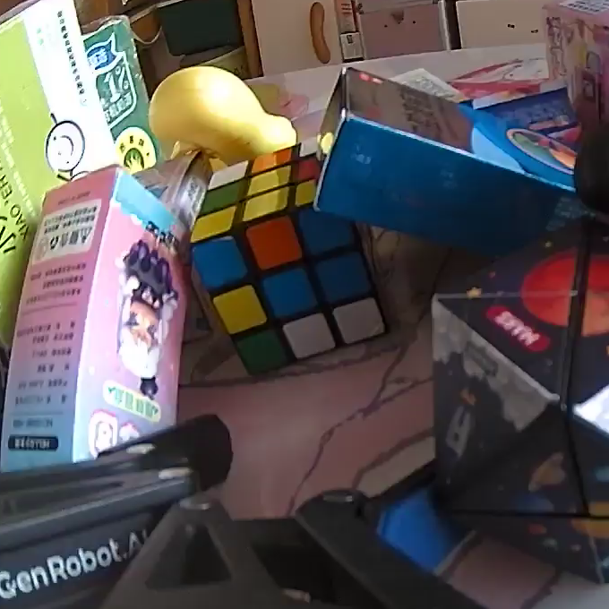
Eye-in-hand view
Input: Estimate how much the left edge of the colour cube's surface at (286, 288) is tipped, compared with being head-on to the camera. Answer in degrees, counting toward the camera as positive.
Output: -5
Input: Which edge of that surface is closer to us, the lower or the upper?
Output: upper
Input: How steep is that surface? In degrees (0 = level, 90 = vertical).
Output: 88 degrees
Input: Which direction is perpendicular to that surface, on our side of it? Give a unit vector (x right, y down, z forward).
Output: (-0.05, 0.56, -0.83)
